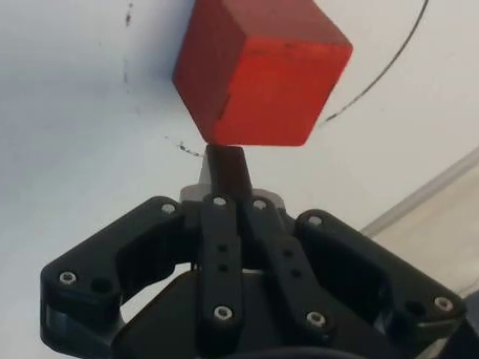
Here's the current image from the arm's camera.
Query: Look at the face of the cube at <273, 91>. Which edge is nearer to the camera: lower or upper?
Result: upper
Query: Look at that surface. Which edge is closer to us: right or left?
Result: left
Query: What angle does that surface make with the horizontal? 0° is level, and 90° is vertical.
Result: 2 degrees
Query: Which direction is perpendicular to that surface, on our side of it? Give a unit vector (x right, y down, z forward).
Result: (0.34, 0.71, -0.62)
